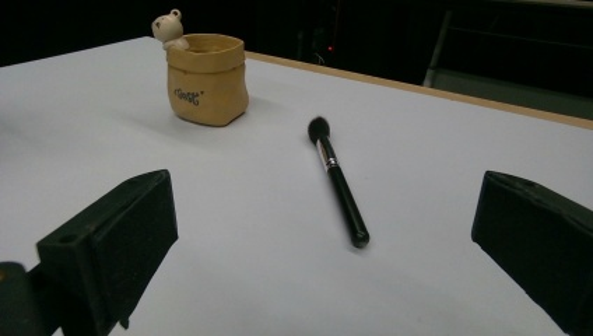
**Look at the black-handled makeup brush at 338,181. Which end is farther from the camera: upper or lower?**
Upper.

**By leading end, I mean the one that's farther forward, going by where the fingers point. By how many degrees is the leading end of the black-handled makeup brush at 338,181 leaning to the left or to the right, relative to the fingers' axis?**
Left by 9°.

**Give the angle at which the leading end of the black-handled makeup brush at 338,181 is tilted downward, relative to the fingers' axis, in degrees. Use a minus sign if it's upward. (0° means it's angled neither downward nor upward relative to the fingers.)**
-19

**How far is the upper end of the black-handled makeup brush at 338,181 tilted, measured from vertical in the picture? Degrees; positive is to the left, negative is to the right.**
22

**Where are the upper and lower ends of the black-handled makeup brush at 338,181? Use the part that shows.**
313,119 and 364,246

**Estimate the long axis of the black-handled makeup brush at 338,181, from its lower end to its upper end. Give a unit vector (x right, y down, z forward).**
x=-0.15, y=-0.60, z=0.79

